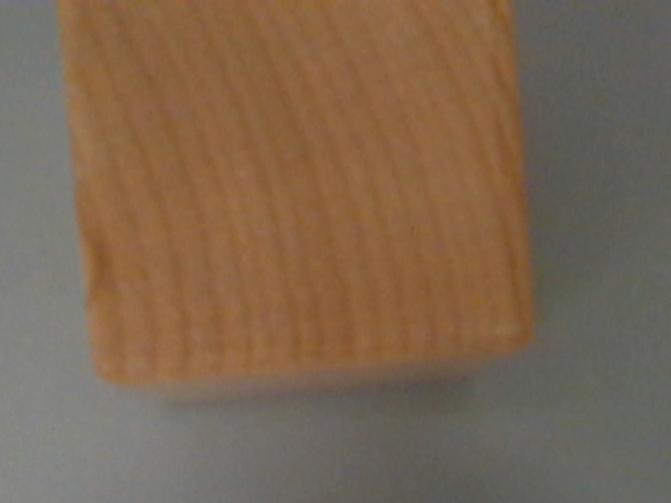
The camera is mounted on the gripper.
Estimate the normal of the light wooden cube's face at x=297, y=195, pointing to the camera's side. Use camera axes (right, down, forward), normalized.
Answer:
[0.03, -0.12, -0.99]
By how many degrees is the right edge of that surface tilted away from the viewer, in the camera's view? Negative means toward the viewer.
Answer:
0
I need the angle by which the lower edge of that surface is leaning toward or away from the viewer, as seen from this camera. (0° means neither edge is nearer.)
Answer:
Toward the viewer by 10°.
